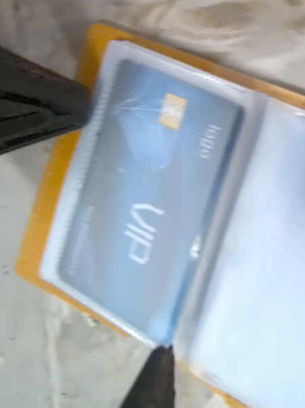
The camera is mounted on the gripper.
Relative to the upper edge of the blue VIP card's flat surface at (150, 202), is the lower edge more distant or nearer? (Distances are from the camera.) more distant
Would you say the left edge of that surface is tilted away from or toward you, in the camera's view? away
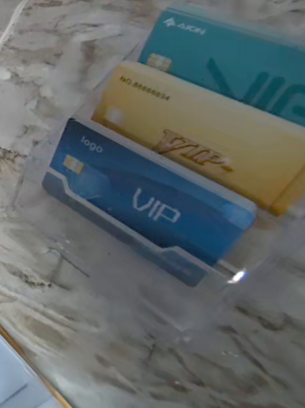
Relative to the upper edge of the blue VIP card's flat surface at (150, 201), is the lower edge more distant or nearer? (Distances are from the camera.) more distant
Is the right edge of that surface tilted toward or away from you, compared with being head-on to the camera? toward
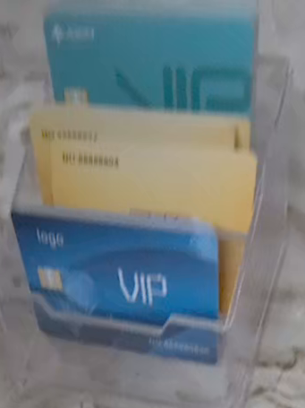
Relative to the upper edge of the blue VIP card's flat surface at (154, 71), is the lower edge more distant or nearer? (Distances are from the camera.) more distant
